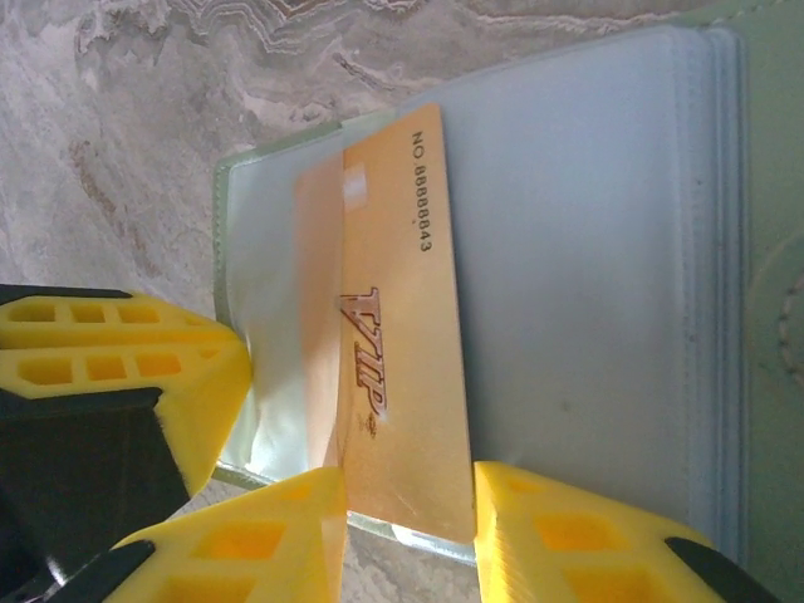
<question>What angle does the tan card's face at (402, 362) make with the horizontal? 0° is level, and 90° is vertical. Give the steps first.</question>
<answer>Normal (right, down, forward): [-0.65, -0.02, -0.76]
Up: [-0.61, -0.03, -0.79]
Result: 3 deg</answer>
